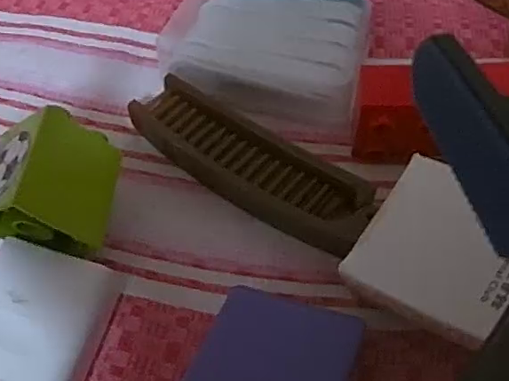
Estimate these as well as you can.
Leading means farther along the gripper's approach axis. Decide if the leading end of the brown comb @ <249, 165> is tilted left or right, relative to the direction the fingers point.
left
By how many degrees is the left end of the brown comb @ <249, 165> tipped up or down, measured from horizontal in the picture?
32 deg up
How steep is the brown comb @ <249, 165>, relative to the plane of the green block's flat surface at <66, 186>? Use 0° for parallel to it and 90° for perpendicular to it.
37 deg
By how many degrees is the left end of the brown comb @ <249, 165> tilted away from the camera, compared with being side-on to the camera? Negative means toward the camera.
22
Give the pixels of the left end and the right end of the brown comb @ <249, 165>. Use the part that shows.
<138, 91> and <363, 231>
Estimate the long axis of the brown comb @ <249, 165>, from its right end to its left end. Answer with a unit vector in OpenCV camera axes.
[-0.78, -0.53, 0.32]
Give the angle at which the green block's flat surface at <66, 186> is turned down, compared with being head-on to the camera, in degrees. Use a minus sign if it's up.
-17
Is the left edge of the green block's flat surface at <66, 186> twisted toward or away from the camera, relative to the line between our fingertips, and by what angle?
40 deg toward
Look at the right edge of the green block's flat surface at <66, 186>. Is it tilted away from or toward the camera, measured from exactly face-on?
away
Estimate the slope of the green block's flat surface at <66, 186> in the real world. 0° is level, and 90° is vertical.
47 deg
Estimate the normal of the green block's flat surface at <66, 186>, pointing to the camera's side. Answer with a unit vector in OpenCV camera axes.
[0.72, -0.30, -0.62]
